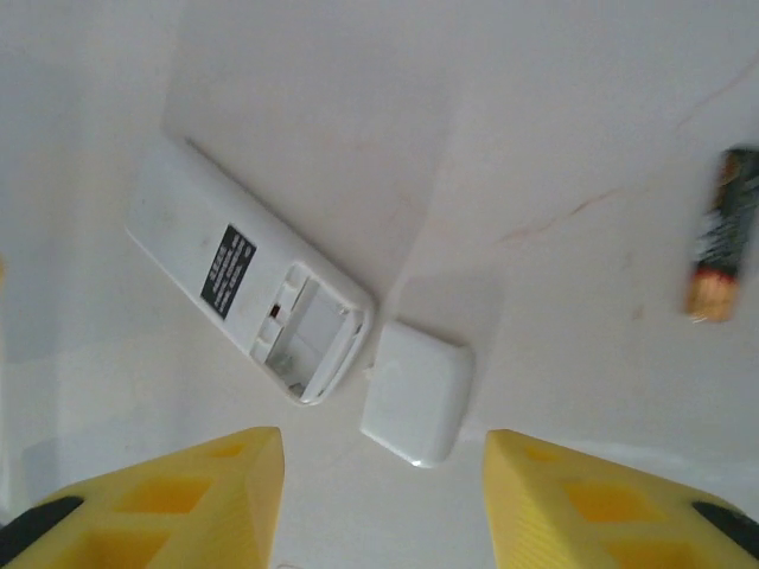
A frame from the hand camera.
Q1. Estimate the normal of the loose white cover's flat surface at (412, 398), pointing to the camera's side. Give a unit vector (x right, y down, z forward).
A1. (-0.56, 0.10, -0.83)

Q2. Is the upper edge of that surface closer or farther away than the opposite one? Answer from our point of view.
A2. closer

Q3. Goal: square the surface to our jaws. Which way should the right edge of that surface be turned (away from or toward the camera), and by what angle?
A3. turn it 33° away from the camera

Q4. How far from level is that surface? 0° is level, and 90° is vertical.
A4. 5°

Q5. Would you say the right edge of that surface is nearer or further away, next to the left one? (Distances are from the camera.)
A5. nearer

